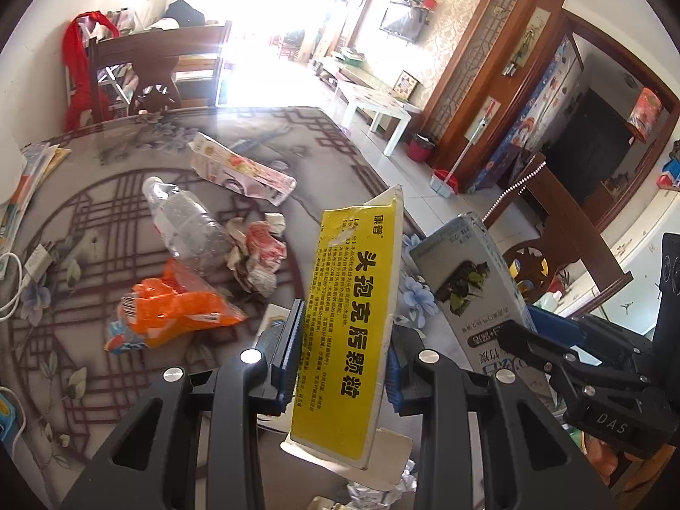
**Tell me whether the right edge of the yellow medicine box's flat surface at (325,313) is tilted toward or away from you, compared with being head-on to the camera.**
Toward me

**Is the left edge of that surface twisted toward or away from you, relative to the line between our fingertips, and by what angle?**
Away from me by 33 degrees

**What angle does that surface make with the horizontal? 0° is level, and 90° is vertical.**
54 degrees

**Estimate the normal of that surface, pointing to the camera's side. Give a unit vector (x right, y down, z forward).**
x=-0.53, y=-0.25, z=-0.81

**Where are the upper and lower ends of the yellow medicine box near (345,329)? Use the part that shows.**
(363,193) and (324,462)

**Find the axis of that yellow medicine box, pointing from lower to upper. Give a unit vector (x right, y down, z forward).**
x=0.14, y=-0.97, z=0.21

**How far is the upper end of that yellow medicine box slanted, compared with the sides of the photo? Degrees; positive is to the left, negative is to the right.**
-8

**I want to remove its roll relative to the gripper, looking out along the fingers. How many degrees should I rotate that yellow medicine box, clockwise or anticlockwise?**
Turn it anticlockwise by 9 degrees

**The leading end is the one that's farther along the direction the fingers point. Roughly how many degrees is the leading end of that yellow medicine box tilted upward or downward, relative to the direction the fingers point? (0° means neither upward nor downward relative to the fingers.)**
Upward by 60 degrees

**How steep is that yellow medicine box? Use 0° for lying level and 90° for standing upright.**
27 degrees

